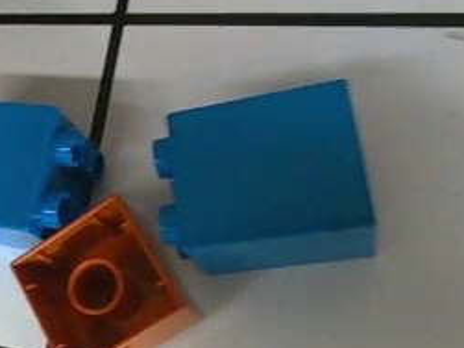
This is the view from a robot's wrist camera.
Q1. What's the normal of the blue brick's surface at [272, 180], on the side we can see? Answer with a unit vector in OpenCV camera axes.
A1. (-0.16, -0.31, -0.94)

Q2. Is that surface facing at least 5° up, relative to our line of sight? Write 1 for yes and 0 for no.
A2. 1

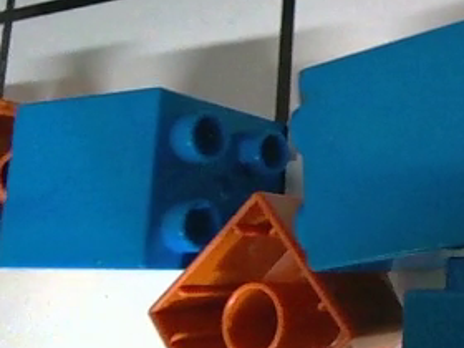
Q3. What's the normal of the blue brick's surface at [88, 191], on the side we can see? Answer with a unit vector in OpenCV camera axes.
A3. (-0.71, -0.14, -0.69)

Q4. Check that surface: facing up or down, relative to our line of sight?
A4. Up.

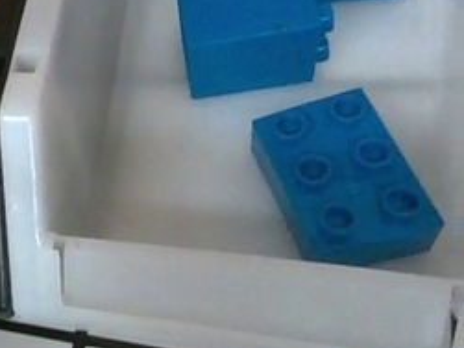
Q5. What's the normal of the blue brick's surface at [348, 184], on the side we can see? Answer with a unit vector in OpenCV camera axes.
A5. (-0.01, -0.45, -0.89)

